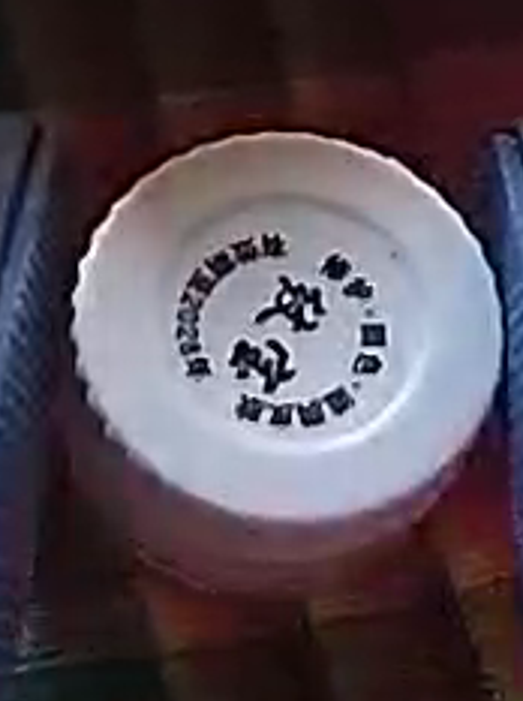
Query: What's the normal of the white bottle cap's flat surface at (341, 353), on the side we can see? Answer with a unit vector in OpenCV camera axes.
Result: [0.10, -0.29, -0.95]
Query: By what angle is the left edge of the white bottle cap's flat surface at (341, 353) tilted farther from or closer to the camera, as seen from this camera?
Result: 8 deg closer.
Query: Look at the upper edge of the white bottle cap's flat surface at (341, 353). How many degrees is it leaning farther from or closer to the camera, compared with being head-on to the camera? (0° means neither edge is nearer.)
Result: 17 deg farther.
